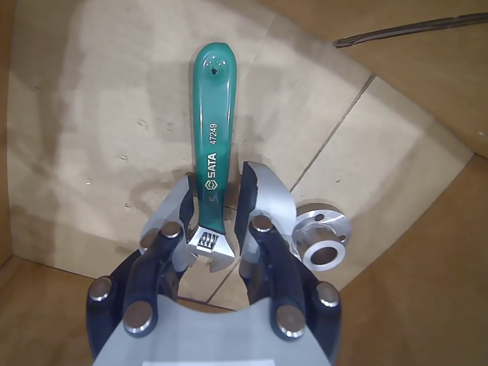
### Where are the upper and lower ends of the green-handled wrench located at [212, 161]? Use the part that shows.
[216, 42] and [207, 271]

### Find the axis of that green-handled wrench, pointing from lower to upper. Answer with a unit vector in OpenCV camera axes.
x=0.11, y=-0.87, z=-0.48

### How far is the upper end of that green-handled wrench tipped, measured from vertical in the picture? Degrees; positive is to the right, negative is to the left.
2

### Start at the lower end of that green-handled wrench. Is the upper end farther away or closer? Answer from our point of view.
Closer

